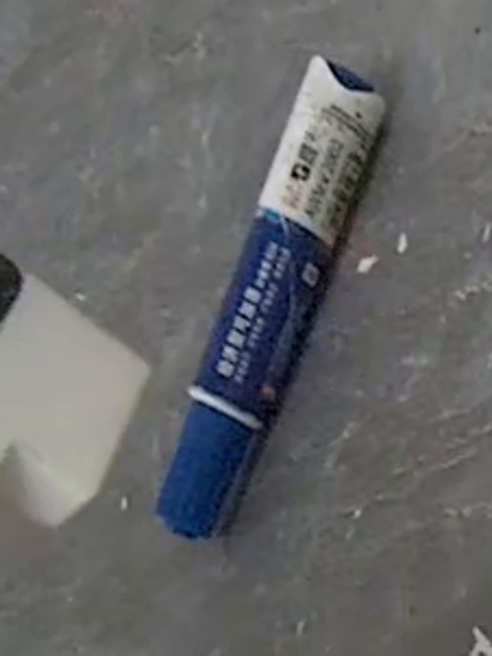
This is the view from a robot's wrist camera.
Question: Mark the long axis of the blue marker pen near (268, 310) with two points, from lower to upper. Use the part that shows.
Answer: (185, 537) and (355, 74)

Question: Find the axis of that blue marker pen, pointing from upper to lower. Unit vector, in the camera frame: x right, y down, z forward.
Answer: [-0.41, 0.90, -0.12]

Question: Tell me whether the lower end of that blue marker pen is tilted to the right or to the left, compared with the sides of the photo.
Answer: to the left

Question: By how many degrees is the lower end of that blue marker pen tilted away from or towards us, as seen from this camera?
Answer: towards us by 8 deg

